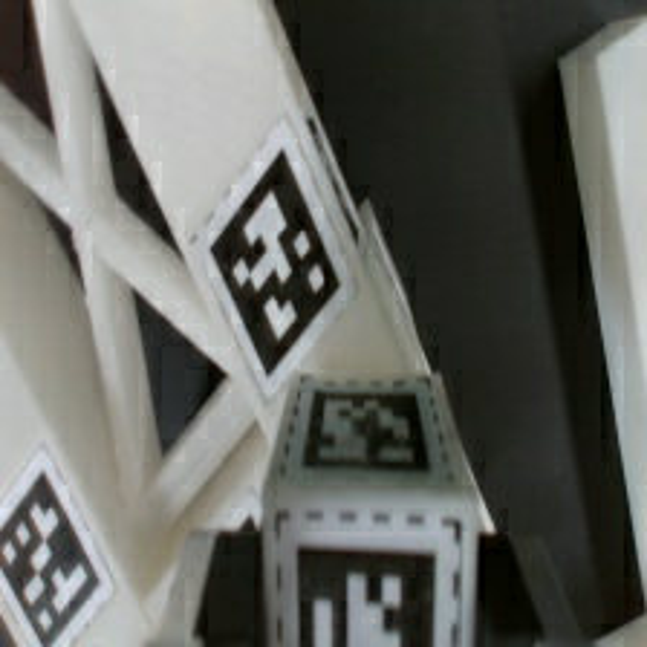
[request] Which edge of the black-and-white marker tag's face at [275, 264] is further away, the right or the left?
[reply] The left edge.
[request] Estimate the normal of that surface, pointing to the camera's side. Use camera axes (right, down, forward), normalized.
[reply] (-0.08, 0.23, -0.97)
